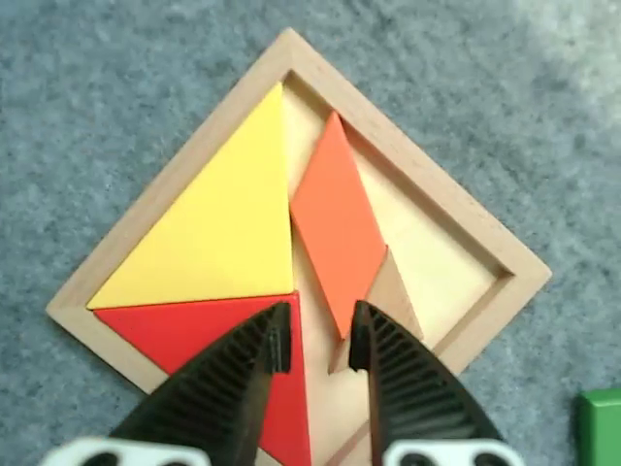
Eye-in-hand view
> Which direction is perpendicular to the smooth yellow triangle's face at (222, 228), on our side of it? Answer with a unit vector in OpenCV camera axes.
x=0.01, y=0.09, z=-1.00
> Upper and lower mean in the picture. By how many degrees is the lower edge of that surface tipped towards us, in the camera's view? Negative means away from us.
-5
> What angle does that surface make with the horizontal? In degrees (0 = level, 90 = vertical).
1°
